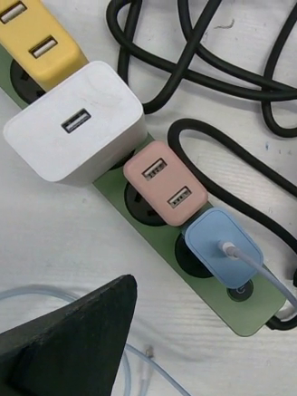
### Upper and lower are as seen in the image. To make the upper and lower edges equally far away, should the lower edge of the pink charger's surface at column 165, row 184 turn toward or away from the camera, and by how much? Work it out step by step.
Normal (right, down, forward): x=0.00, y=-0.04, z=-1.00
Result: turn it away from the camera by 4 degrees

